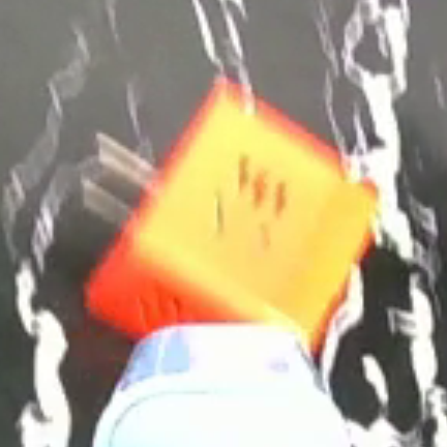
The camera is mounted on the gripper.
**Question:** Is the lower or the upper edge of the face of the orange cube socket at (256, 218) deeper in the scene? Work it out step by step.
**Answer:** Normal (right, down, forward): x=0.28, y=-0.34, z=-0.90
Result: upper

